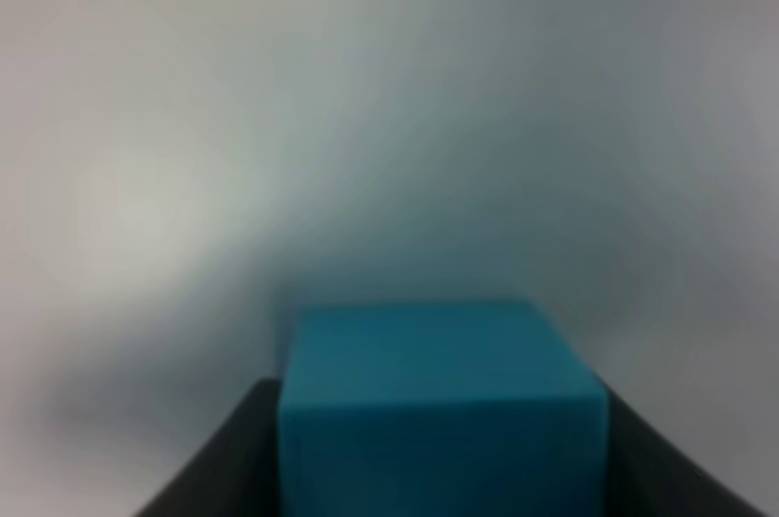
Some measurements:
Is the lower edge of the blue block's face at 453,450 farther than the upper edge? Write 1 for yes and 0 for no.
1
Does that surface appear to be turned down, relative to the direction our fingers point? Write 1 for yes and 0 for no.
0
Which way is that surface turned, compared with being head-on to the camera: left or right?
Right
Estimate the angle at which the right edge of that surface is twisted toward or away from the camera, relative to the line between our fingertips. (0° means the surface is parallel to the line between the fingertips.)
Away by 4°
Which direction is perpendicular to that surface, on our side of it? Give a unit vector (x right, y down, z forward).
x=0.08, y=0.22, z=-0.97
